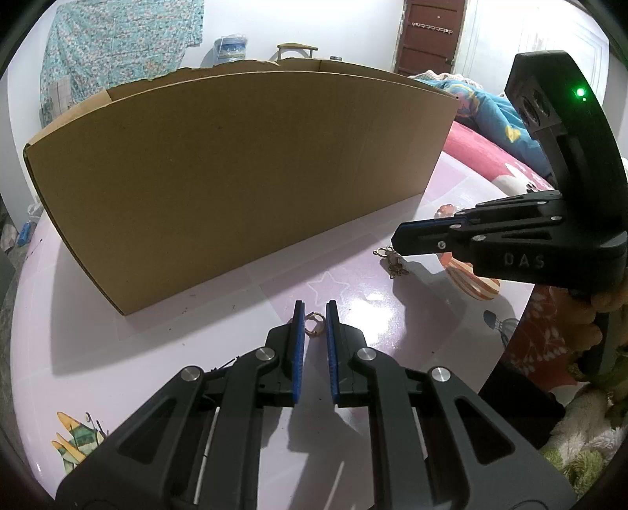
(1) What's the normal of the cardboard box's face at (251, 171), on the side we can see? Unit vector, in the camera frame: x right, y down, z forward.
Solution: [0.57, 0.67, -0.48]
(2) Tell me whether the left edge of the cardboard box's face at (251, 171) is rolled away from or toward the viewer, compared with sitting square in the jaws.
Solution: toward
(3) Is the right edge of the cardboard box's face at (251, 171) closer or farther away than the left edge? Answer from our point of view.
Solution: farther away
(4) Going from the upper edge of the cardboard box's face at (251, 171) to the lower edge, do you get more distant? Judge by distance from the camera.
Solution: yes
